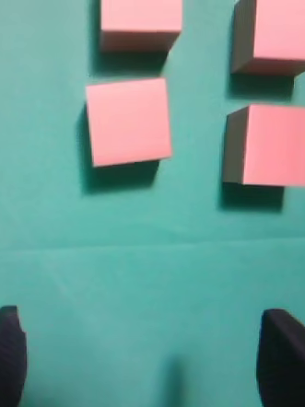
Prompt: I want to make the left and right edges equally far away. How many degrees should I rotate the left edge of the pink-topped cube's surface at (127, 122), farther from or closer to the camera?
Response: Turn it 3° farther from the camera.

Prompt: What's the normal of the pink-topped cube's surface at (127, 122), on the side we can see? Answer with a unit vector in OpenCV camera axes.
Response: [0.10, 0.08, -0.99]

